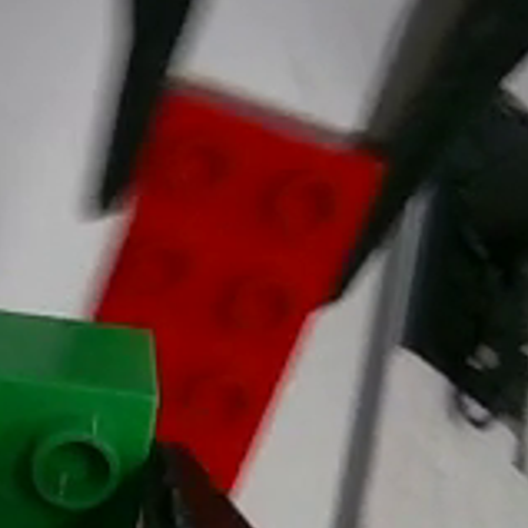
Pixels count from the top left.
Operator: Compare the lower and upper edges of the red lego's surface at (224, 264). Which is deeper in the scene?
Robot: the lower edge
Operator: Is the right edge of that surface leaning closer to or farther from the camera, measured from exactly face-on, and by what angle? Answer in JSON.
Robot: {"direction": "farther", "degrees": 3}
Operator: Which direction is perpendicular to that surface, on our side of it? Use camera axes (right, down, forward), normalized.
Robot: (0.08, 0.26, -0.96)
